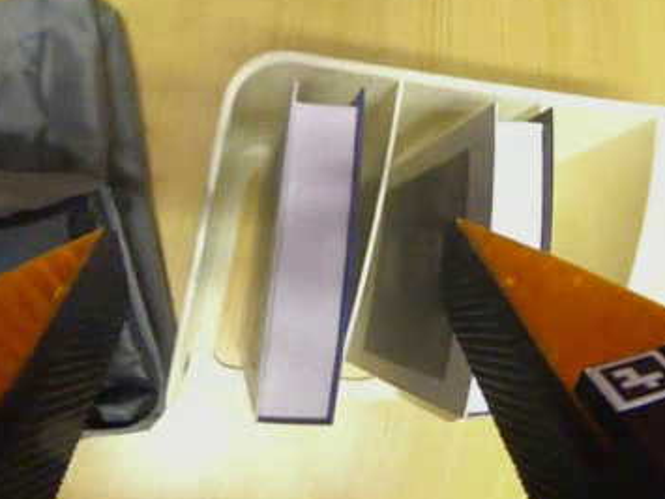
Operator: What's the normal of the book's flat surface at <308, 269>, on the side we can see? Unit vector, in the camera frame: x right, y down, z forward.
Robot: (0.20, -0.03, -0.98)
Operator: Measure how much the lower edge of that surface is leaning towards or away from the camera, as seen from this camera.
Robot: 0 degrees
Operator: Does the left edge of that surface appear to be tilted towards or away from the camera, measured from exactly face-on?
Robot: Towards
